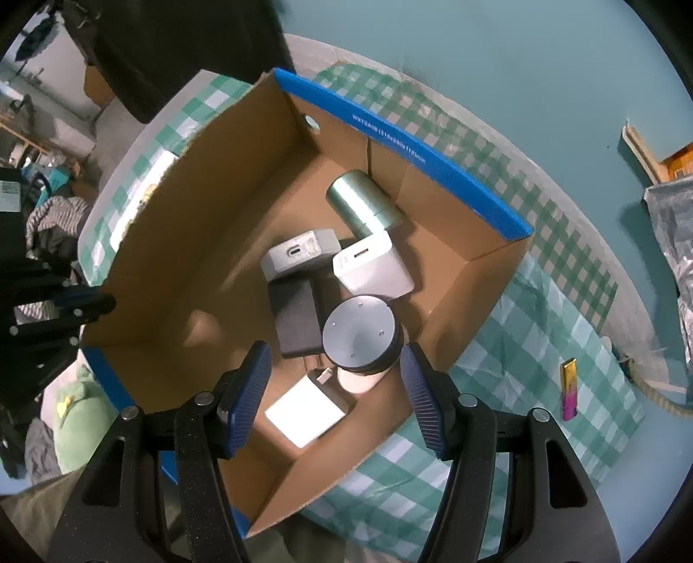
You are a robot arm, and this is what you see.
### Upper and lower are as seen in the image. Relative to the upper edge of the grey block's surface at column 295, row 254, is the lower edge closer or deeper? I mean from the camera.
Closer.

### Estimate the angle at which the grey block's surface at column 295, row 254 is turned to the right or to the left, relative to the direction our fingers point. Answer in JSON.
{"direction": "left", "degrees": 6}

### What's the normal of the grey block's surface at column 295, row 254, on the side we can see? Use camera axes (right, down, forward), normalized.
x=-0.05, y=-0.08, z=-1.00

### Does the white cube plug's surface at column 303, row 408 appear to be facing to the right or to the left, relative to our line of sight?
Left.

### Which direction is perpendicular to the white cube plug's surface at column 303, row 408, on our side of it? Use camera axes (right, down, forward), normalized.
x=-0.16, y=-0.20, z=-0.97

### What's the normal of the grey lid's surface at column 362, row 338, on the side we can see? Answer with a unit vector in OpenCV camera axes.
x=-0.41, y=-0.49, z=-0.77

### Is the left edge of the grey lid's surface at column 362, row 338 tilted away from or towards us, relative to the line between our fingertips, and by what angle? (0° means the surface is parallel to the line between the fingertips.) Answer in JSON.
{"direction": "away", "degrees": 27}

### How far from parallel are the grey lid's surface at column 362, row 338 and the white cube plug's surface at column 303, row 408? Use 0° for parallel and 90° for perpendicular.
25 degrees.

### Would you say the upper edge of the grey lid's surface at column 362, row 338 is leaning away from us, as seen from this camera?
Yes.

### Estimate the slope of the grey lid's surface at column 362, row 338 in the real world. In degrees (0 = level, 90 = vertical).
33 degrees.

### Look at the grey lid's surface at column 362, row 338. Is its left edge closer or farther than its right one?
Farther.

